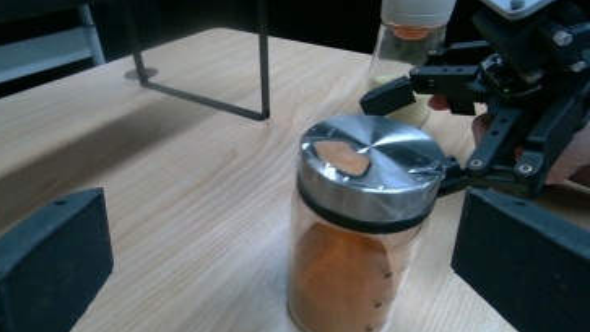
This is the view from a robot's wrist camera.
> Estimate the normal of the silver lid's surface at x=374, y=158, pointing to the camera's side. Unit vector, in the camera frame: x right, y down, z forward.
(0.09, -0.80, -0.59)
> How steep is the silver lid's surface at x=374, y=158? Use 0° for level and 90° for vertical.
3 degrees.
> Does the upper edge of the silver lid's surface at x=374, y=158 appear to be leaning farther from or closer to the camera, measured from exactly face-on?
Farther from the camera.
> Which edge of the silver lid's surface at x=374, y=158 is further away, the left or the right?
The right edge.
